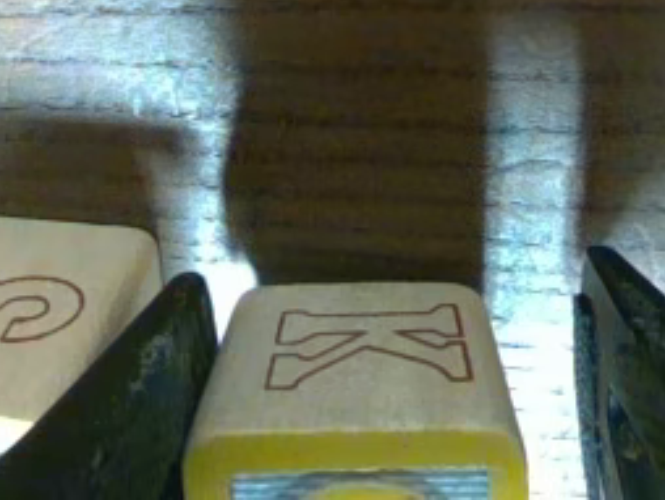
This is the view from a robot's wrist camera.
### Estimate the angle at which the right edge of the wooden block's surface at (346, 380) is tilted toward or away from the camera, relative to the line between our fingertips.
toward by 2 degrees

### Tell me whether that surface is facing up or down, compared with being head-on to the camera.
up

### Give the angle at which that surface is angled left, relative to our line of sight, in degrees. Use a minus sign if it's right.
4

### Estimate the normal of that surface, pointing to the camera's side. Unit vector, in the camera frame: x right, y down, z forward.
[-0.05, -0.86, -0.51]

